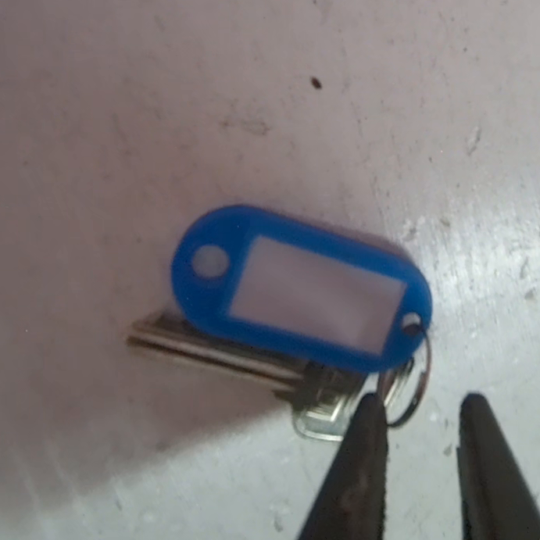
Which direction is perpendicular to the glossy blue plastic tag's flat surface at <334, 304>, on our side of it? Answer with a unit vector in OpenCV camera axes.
[0.02, 0.43, -0.90]
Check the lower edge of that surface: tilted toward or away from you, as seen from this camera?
away
